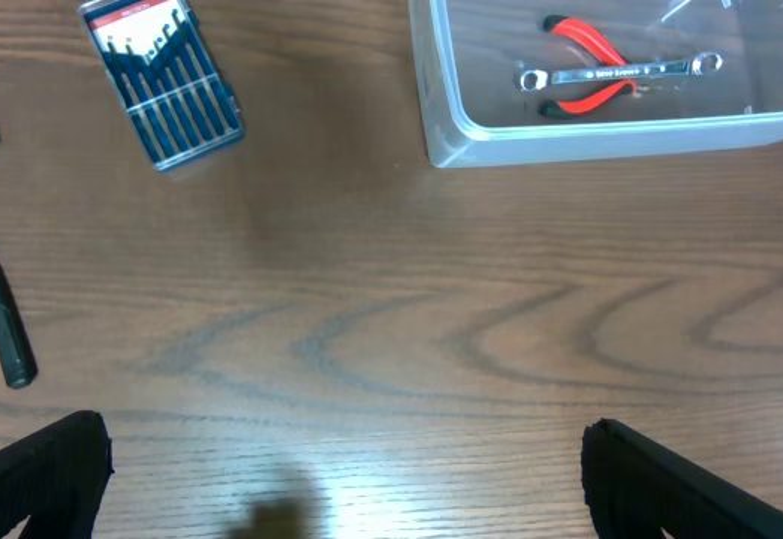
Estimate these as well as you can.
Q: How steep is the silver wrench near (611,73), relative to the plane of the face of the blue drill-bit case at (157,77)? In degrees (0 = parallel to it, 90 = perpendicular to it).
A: 2°
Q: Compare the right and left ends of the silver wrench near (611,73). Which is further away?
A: the right end
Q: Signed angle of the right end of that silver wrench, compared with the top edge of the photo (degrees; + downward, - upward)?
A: -5
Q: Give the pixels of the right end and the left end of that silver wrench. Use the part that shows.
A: (721,64) and (518,81)
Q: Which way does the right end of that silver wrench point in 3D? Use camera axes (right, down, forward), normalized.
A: (0.97, -0.13, 0.21)
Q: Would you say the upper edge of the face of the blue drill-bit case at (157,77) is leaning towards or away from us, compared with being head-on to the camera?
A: away from us
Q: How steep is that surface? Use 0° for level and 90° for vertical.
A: 4°
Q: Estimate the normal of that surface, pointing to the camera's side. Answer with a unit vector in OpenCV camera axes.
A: (0.14, -0.15, -0.98)
